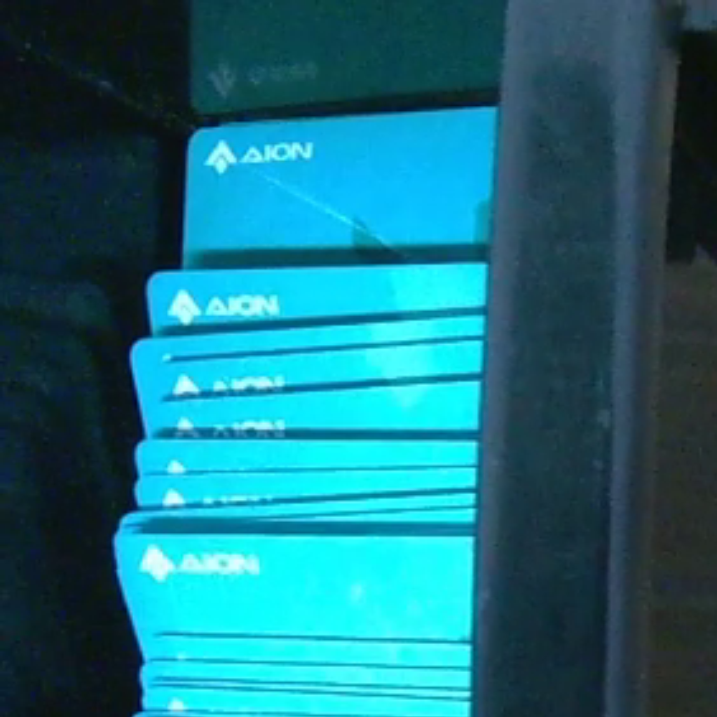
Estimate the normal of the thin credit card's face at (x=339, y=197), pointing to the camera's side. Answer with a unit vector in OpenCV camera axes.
[-0.52, -0.27, -0.81]

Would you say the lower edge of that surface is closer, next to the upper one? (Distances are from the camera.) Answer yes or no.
yes

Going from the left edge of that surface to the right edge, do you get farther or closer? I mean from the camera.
closer

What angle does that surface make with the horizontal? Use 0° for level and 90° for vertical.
7°

